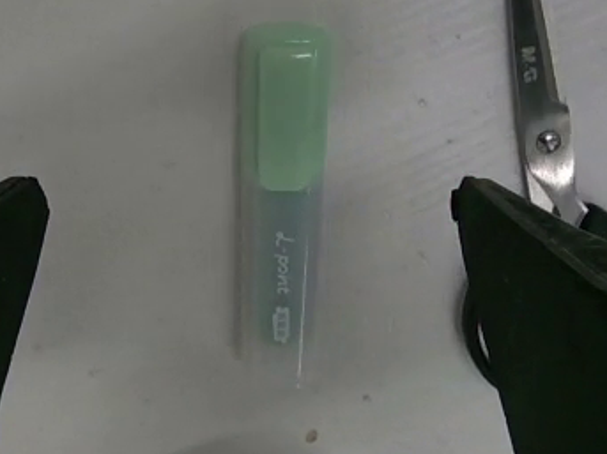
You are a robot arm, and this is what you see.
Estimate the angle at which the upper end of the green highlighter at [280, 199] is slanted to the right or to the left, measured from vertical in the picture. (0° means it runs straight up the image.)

3 degrees to the right.

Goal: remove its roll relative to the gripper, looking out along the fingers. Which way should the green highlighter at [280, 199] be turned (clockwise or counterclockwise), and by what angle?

Turn it 3 degrees counterclockwise.

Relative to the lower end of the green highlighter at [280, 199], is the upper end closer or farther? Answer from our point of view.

Closer.

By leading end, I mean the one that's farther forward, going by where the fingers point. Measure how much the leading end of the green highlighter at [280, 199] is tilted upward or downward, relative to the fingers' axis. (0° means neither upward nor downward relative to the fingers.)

65 degrees upward.

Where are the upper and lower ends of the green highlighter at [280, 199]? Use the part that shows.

[288, 24] and [272, 383]

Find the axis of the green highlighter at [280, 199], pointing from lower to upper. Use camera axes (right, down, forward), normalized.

(0.05, -0.82, -0.57)

